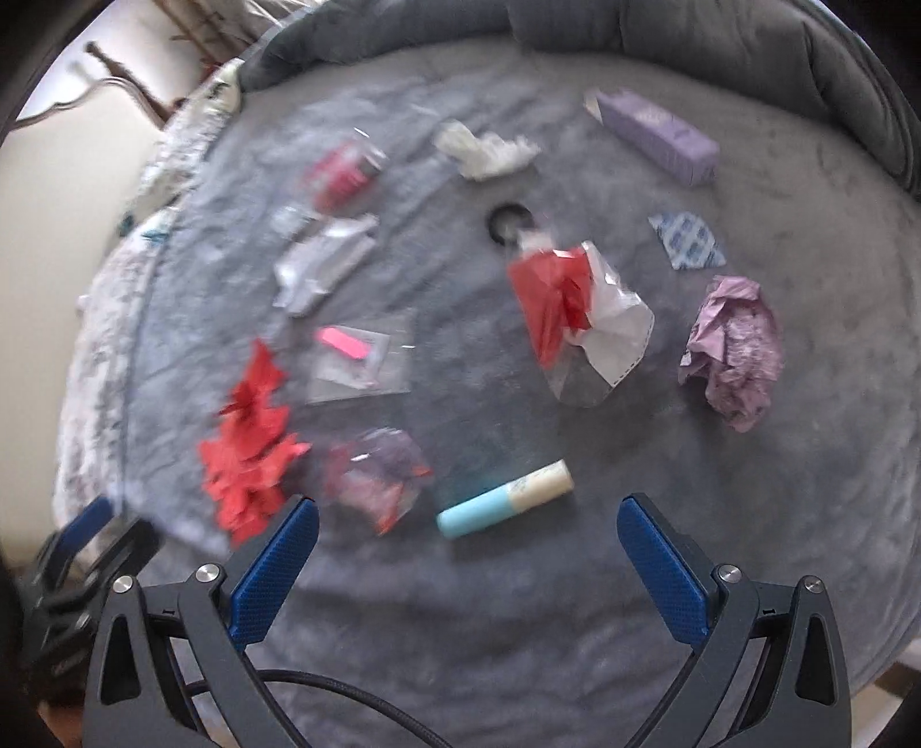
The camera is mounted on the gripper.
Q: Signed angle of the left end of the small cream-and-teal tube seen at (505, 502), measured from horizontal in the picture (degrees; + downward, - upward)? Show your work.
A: Ends: left (439, 530); right (568, 471)
Result: 24
